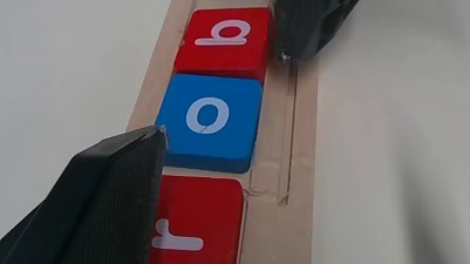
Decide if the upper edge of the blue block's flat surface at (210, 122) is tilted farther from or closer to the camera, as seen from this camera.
farther
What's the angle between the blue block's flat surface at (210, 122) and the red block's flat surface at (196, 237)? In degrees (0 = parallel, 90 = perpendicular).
3°
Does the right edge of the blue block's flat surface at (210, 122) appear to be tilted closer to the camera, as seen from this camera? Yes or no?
yes
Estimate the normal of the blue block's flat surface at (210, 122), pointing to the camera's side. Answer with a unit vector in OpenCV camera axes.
[-0.10, -0.55, -0.83]
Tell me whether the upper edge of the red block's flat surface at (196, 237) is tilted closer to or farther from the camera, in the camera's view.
farther
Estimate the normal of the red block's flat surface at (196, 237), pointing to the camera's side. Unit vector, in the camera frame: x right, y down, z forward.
[-0.05, -0.54, -0.84]
